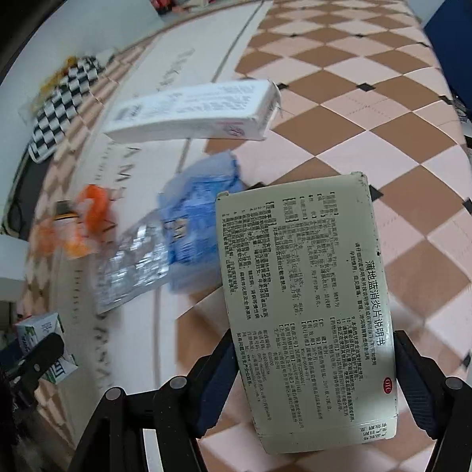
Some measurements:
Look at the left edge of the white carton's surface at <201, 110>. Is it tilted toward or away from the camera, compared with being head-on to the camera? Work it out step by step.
Normal (right, down, forward): [-0.37, -0.23, -0.90]
Result: away
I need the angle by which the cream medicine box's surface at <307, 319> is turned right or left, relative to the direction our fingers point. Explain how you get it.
Normal (right, down, forward): [-0.32, -0.17, -0.93]
Fingers: [0.31, -0.13, 0.94]
Result: 1 deg left
